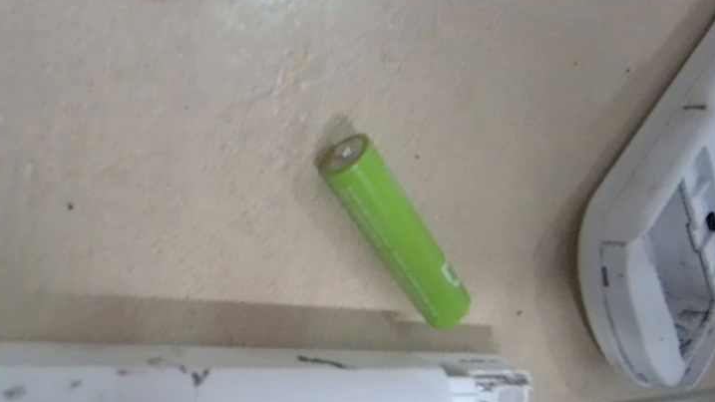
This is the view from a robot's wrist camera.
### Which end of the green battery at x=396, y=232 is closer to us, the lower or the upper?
The upper end

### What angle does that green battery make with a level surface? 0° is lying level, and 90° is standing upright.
1°

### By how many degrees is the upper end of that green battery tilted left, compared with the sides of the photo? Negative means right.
34

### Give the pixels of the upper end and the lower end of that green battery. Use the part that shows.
x=337, y=143 and x=457, y=323

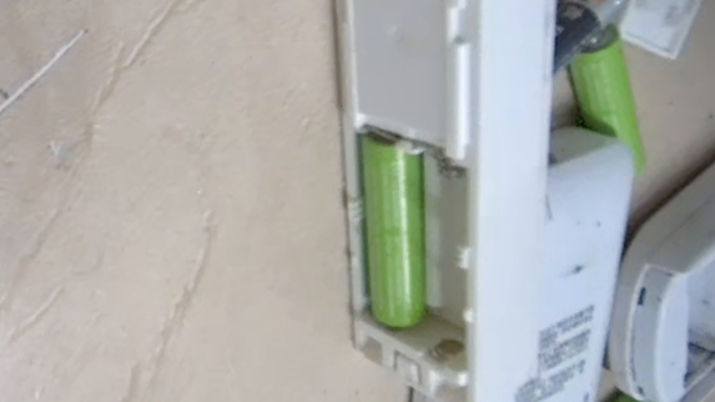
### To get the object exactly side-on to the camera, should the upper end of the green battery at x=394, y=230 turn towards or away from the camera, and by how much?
Turn it away from the camera by 32°

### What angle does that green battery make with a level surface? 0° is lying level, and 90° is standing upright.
2°

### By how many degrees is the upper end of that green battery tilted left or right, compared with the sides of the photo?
Left by 2°

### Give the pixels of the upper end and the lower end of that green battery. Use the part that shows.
x=391, y=133 and x=398, y=329

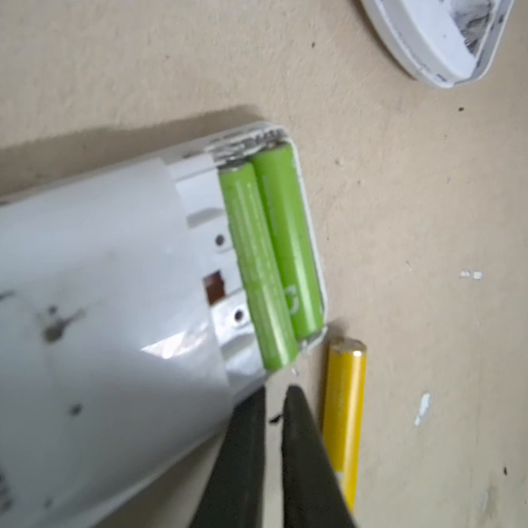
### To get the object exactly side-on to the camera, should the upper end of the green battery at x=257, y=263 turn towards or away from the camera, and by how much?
Turn it away from the camera by 16°

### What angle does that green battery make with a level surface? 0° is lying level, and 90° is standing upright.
5°

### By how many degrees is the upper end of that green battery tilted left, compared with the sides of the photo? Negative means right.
14

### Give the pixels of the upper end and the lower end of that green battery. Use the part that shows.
x=233, y=167 and x=283, y=367

